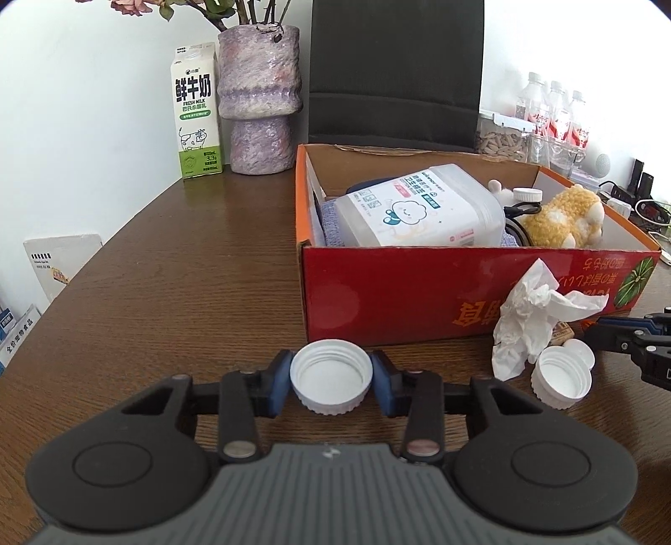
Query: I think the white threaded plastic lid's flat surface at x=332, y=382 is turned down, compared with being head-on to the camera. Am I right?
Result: no
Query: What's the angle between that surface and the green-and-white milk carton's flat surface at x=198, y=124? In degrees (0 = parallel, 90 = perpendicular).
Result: 86 degrees
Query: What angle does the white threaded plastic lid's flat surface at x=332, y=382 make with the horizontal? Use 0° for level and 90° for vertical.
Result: 5 degrees
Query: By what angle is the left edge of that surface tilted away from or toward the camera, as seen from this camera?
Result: 3 degrees away from the camera
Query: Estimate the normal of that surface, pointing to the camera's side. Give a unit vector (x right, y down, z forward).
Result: x=-0.04, y=-0.78, z=-0.62
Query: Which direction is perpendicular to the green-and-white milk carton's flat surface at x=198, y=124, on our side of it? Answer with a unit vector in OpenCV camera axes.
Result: x=0.24, y=0.54, z=-0.81
